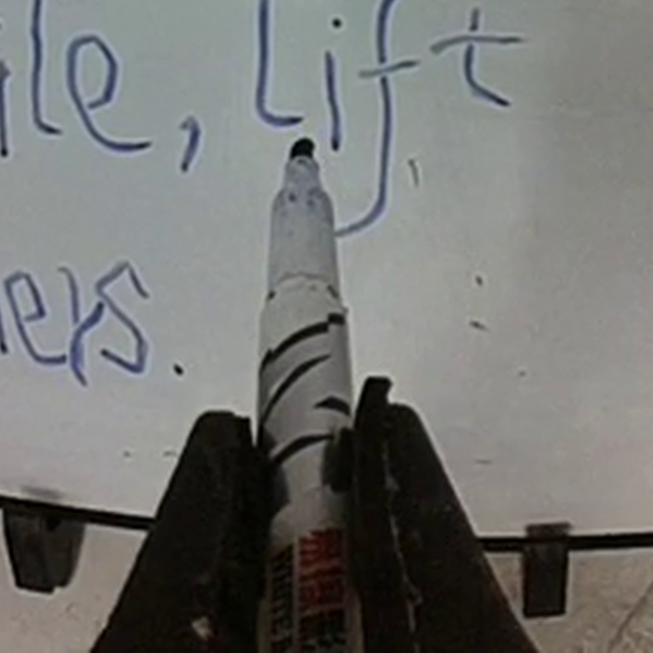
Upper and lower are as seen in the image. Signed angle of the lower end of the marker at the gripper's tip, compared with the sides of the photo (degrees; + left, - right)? -1
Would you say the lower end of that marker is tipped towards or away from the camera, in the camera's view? Towards the camera.
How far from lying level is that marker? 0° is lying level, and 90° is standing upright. 24°.
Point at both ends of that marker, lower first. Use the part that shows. (309, 652) and (302, 139)
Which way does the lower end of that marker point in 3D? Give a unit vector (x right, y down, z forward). x=0.03, y=0.64, z=-0.77
